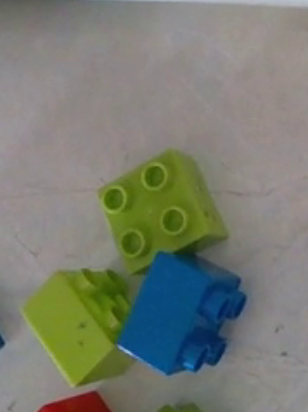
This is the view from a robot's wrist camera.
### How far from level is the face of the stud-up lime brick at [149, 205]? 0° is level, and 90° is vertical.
2°

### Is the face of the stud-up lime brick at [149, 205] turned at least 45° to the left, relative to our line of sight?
no

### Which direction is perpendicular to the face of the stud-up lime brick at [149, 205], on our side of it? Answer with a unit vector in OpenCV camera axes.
x=-0.39, y=-0.11, z=-0.92

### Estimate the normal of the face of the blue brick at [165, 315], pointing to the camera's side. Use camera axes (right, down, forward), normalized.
x=-0.40, y=-0.11, z=-0.91

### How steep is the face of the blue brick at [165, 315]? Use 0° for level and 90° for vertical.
1°

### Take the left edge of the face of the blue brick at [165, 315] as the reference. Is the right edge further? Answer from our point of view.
no

